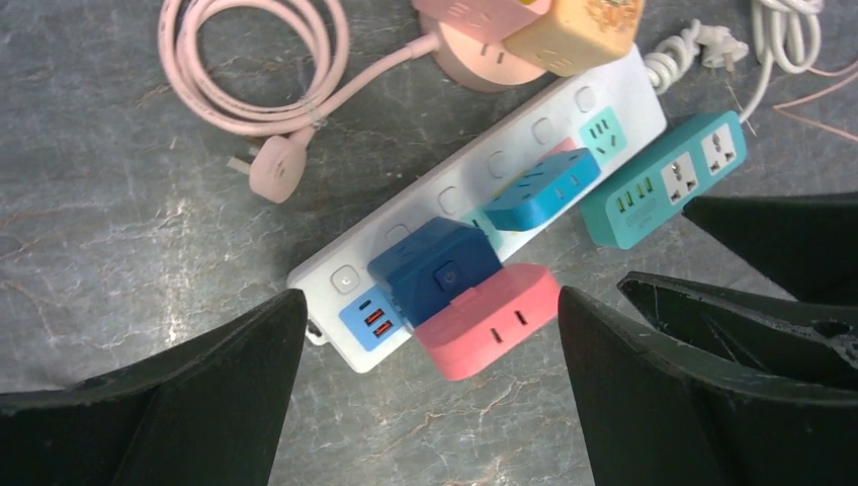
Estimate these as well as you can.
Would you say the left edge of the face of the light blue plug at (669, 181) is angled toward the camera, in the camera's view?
Yes.
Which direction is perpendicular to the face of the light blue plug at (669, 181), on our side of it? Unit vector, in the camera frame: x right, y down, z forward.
(0.34, 0.13, -0.93)
